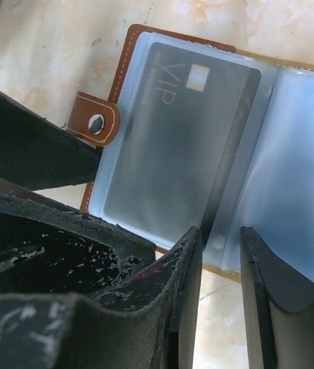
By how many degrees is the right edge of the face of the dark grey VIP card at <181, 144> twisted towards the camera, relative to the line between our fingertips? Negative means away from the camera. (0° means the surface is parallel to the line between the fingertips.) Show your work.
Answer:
Normal (right, down, forward): x=-0.40, y=0.00, z=-0.92
Line between the fingertips: x=0.98, y=0.00, z=-0.21
Result: 12
